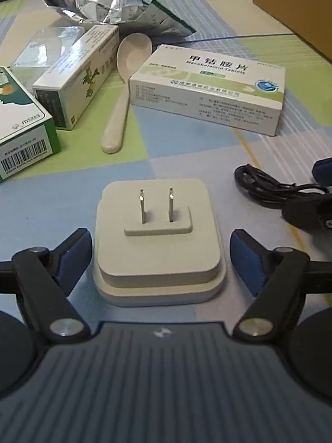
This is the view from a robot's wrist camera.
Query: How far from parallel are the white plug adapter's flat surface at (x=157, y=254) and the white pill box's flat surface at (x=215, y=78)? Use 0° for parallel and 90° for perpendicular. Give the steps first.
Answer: Normal (right, down, forward): (0.02, -0.55, -0.84)
Other normal: (-0.01, -0.56, -0.83)
Result: 1°
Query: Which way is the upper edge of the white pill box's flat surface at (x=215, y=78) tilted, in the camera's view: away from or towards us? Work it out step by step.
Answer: Normal (right, down, forward): (-0.01, -0.56, -0.83)
Result: Away
